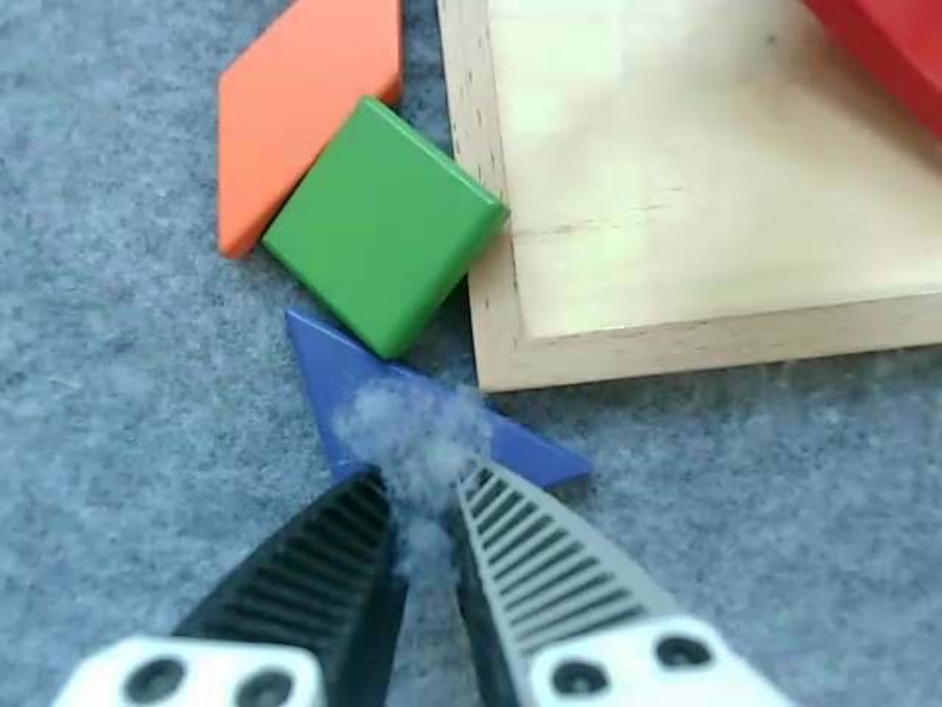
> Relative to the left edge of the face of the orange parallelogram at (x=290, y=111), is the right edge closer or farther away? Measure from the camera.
Closer.
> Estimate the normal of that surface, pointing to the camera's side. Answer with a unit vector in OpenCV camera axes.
x=-0.09, y=-0.07, z=-0.99
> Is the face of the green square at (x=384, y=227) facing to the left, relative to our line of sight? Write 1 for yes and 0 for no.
1
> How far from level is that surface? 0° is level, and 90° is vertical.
16 degrees.
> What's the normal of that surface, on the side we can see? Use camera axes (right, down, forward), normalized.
x=-0.30, y=-0.08, z=-0.95
